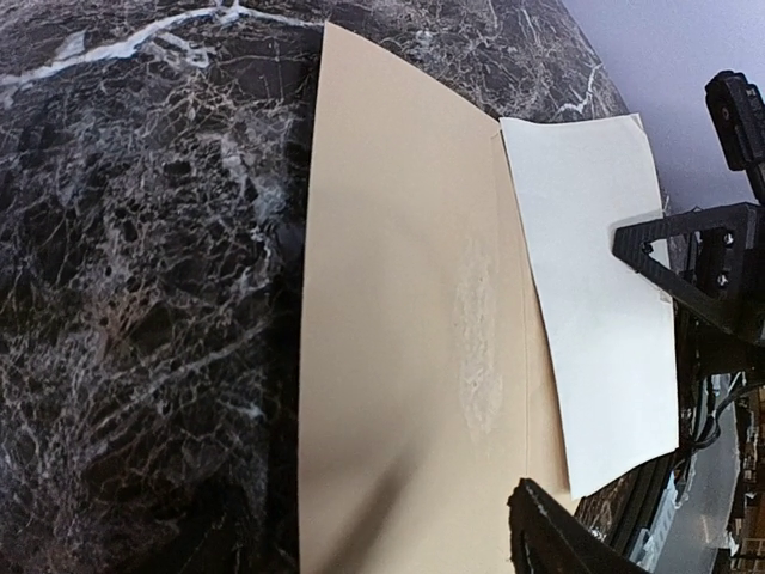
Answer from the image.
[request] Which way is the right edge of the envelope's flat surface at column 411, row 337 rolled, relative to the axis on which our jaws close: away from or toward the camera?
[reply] away
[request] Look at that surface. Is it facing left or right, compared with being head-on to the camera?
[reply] right
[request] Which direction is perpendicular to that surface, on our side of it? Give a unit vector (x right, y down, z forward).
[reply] x=0.58, y=-0.18, z=-0.79
